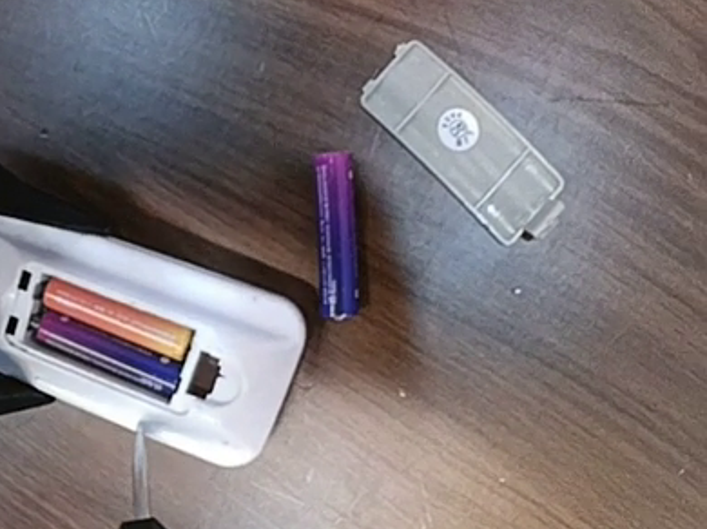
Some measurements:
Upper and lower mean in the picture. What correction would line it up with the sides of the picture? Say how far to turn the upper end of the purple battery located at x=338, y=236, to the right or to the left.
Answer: Turn it right by 3 degrees
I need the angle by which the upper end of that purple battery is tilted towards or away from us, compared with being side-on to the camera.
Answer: Towards by 2 degrees
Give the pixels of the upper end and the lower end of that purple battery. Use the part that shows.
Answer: x=332, y=153 and x=341, y=319
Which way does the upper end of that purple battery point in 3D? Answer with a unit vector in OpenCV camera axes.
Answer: (-0.04, -1.00, -0.08)
